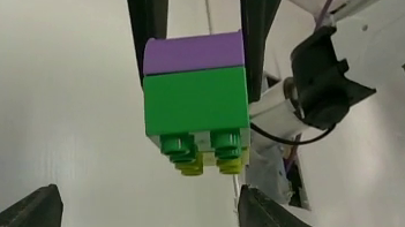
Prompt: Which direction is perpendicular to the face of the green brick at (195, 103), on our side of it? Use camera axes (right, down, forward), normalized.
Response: [-0.12, -0.53, -0.84]

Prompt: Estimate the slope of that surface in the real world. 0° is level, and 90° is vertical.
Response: 46 degrees

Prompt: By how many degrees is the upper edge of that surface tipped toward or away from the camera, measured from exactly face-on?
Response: away by 34 degrees

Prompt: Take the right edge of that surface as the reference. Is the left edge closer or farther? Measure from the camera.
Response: farther

